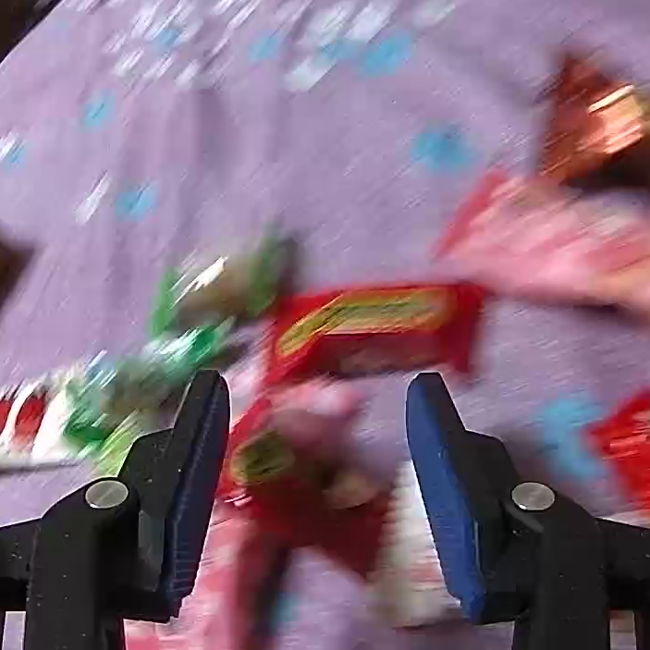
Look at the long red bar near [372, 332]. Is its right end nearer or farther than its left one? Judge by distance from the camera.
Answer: nearer
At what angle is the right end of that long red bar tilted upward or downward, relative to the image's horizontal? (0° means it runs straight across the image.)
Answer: upward by 7 deg
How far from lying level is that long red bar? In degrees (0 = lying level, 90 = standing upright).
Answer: 2 deg
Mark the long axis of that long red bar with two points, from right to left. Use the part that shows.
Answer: [489, 317] and [255, 344]
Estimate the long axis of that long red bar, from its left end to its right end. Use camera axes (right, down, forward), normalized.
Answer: x=0.95, y=-0.11, z=-0.29
